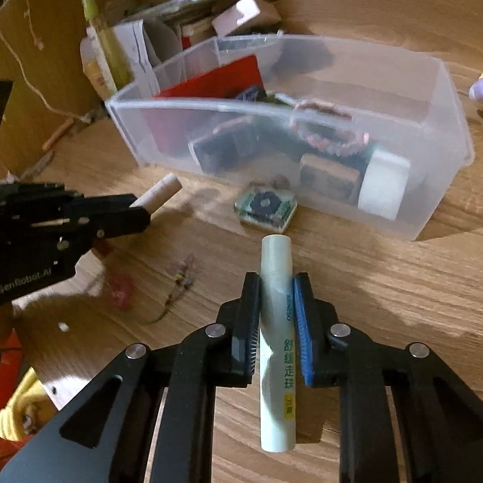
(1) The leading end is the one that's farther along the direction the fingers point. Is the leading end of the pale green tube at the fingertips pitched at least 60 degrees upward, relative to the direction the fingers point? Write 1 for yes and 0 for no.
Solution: 0
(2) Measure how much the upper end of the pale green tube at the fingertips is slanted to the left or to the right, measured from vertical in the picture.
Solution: 0 degrees
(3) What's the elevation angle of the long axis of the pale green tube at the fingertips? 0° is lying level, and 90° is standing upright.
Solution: 10 degrees
